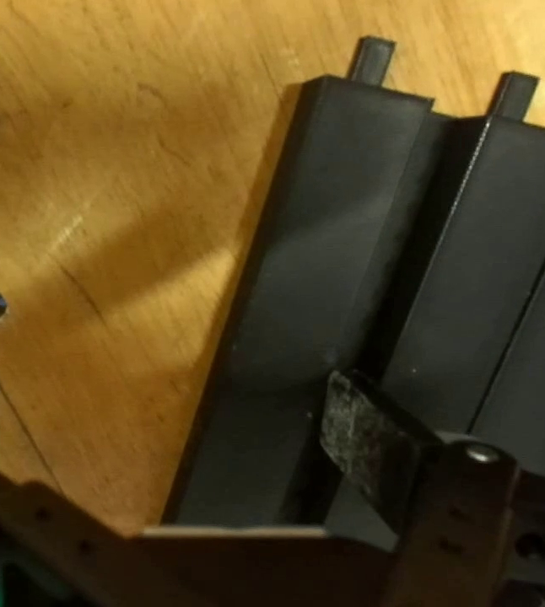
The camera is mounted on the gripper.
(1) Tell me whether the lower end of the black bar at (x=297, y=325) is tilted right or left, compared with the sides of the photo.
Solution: left
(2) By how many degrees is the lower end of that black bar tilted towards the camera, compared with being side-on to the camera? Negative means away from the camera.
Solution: -12
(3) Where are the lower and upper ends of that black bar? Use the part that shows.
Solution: (x=212, y=544) and (x=389, y=87)
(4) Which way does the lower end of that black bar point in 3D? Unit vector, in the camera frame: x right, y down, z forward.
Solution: [-0.32, 0.93, 0.17]
